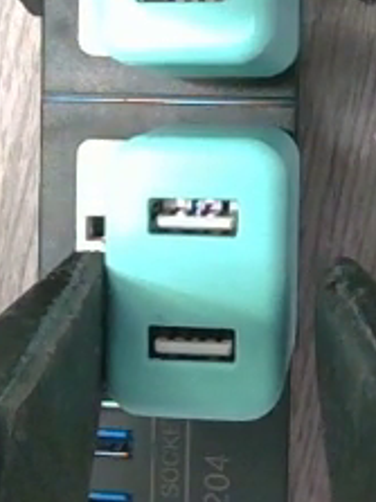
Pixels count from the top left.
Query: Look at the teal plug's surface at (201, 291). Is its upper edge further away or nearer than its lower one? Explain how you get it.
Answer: Normal (right, down, forward): [-0.13, 0.17, -0.98]
Result: nearer
